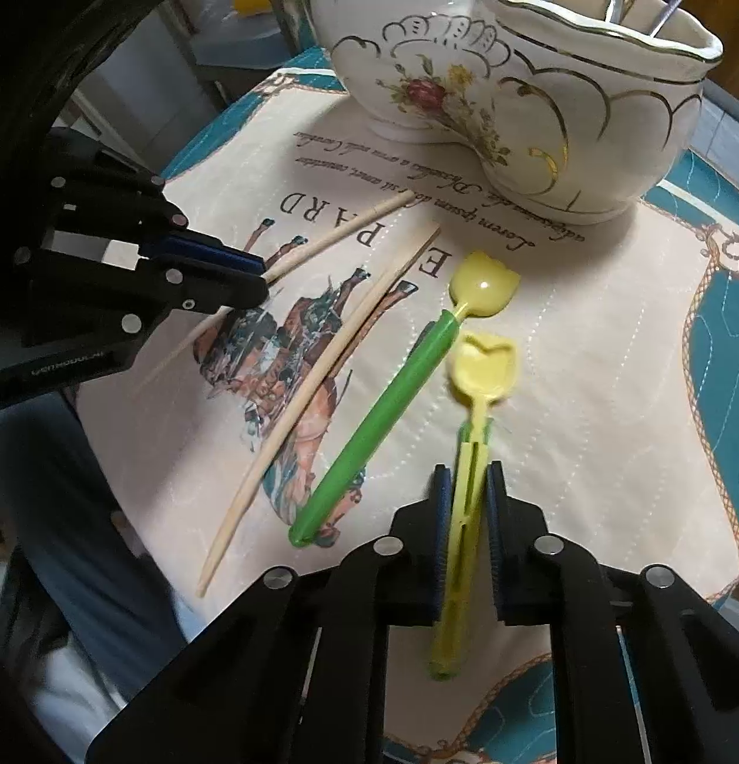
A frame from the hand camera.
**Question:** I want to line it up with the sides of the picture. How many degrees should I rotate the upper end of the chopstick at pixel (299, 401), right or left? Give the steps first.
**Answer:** Ends: upper (434, 223); lower (197, 595)
Result: Turn it 33 degrees left.

